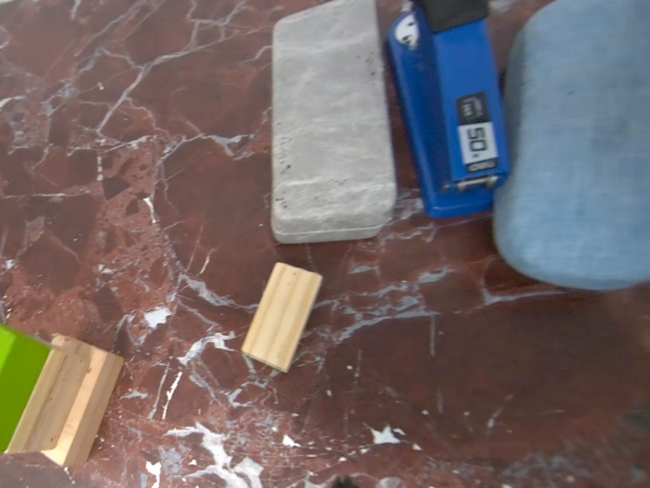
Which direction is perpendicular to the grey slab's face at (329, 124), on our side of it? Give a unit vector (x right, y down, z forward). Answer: x=0.04, y=-0.43, z=-0.90
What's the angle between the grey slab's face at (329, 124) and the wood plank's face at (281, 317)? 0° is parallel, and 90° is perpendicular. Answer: 0 degrees
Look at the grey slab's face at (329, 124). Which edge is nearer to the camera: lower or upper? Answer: Lower
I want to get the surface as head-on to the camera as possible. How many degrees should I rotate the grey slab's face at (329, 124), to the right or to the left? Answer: 0 degrees
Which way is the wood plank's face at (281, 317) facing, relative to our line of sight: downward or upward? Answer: Up
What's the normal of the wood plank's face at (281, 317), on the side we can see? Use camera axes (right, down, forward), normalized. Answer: x=0.04, y=-0.44, z=-0.90
